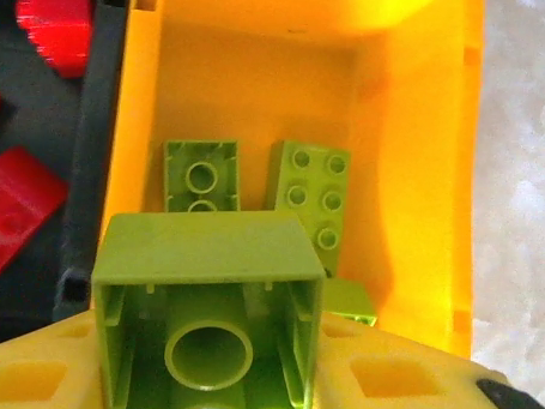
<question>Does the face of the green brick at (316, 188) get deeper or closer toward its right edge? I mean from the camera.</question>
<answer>Deeper.</answer>
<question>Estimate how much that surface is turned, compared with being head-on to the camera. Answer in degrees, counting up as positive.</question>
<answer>-1</answer>
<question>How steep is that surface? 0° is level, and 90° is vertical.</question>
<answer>6°.</answer>
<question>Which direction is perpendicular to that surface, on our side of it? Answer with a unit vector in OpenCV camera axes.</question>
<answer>(0.19, 0.05, -0.98)</answer>
